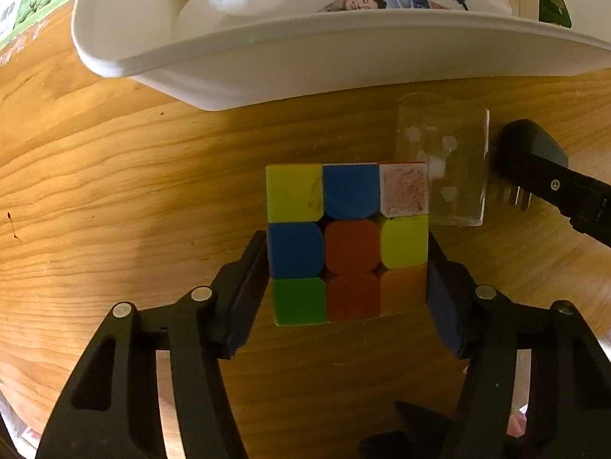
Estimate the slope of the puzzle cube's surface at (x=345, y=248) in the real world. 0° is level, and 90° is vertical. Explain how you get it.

Normal (right, down, forward): [0.02, 0.18, -0.98]
Up: [0.06, 0.18, -0.98]
Result: 2°

